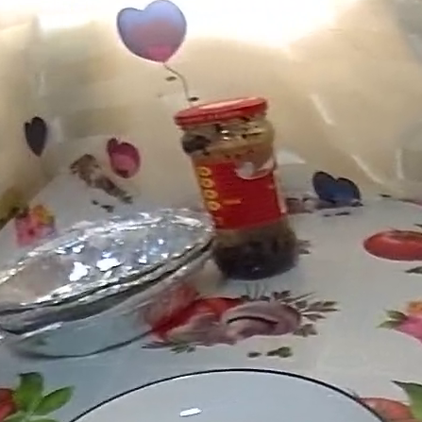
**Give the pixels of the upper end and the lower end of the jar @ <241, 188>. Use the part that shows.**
<218, 100> and <260, 278>

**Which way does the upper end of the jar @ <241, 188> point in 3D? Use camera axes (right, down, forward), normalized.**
x=-0.22, y=-0.94, z=-0.28

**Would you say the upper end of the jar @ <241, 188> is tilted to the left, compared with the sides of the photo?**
yes

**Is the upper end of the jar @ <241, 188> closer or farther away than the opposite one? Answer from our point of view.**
closer

